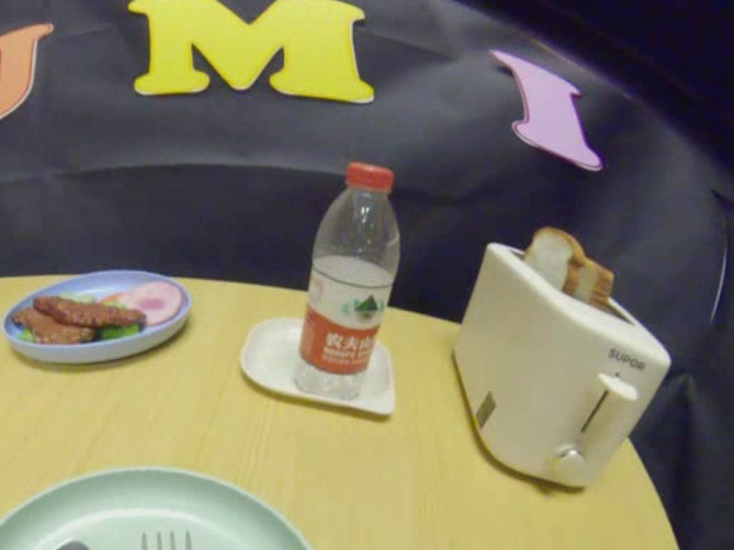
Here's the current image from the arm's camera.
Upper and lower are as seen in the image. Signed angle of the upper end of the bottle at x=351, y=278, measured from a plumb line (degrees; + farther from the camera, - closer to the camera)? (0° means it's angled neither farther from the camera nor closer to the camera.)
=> 2
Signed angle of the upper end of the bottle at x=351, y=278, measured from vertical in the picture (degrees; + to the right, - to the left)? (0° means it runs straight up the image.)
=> 10
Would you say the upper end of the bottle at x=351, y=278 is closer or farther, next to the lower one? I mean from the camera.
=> Closer
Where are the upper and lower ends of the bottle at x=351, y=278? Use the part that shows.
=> x=367, y=164 and x=325, y=396
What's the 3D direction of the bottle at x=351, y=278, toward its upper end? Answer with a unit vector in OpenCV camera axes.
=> (0.21, -0.95, -0.25)
